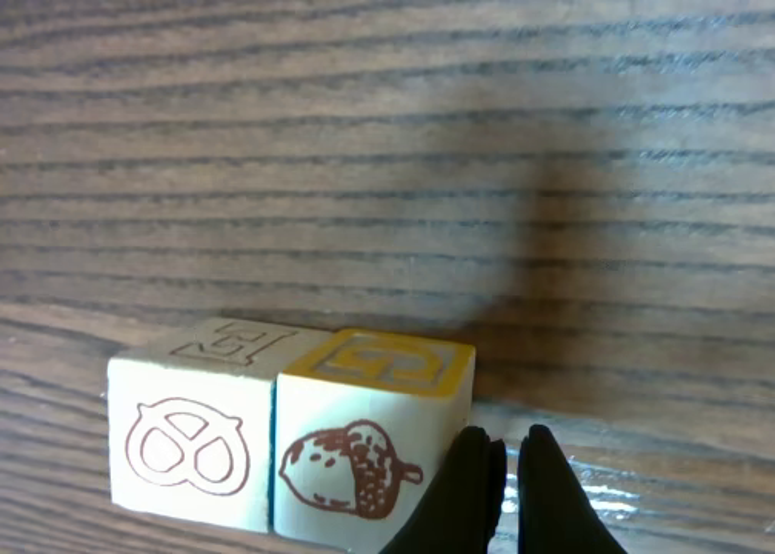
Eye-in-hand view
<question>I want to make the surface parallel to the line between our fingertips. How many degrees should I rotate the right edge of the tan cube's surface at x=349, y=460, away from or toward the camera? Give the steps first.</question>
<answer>Normal (right, down, forward): (-0.25, 0.07, -0.97)
Line between the fingertips: (0.98, 0.01, -0.21)
Result: turn it 3° away from the camera</answer>
